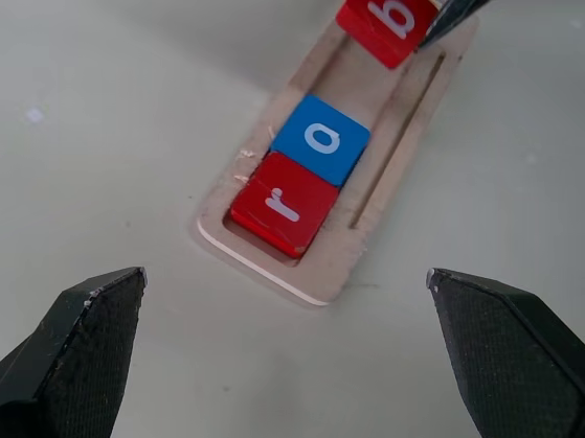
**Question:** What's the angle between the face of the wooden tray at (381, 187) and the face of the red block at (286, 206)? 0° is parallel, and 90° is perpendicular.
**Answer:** 1 deg.

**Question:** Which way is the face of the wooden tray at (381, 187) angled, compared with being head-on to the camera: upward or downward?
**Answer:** Up.

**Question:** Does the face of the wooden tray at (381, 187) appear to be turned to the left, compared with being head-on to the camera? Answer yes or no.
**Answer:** No.

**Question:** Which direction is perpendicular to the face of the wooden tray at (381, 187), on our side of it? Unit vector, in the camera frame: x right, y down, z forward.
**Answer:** x=0.22, y=-0.35, z=-0.91

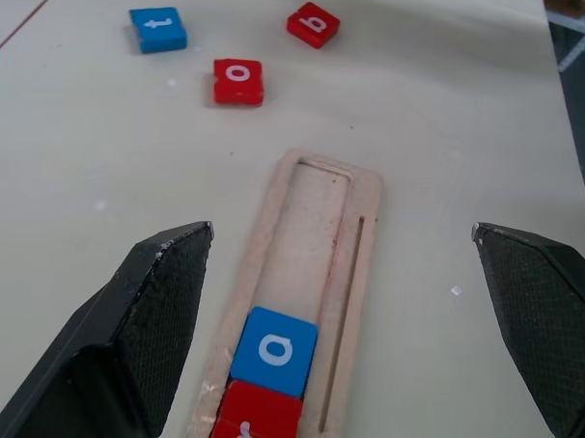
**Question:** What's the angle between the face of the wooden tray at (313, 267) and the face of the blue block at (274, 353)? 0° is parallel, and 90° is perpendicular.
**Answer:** 1 deg.

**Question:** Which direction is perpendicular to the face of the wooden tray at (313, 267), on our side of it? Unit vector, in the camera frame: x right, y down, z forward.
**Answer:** x=0.13, y=-0.47, z=-0.87

